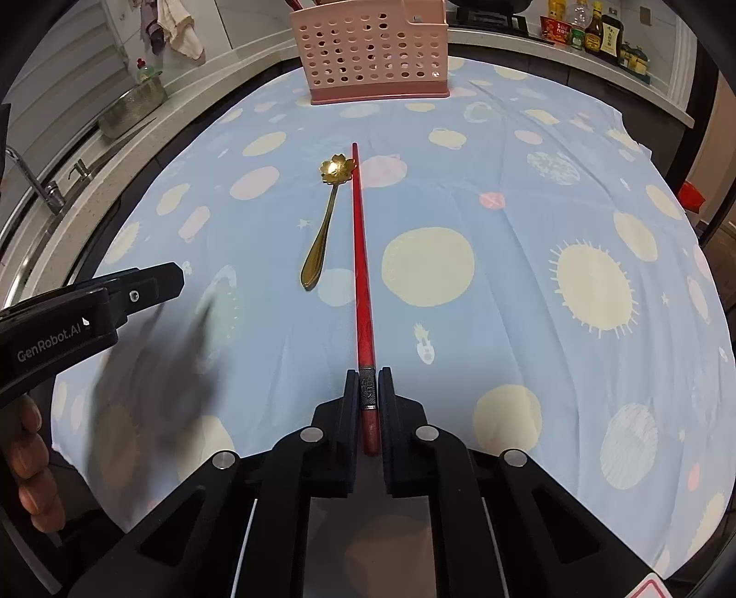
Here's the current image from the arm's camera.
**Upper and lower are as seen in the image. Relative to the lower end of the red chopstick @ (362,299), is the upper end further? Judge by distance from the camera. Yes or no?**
Yes

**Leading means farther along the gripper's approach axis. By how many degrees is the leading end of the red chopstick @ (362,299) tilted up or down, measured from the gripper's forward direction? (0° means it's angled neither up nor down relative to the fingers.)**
45 deg up

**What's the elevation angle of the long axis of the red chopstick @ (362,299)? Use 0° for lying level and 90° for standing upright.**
1 deg

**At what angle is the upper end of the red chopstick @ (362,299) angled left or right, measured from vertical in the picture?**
3 deg left

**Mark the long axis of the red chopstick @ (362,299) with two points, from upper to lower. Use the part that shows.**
(354,143) and (372,455)

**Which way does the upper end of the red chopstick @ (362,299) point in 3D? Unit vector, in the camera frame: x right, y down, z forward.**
[-0.06, -0.85, 0.53]

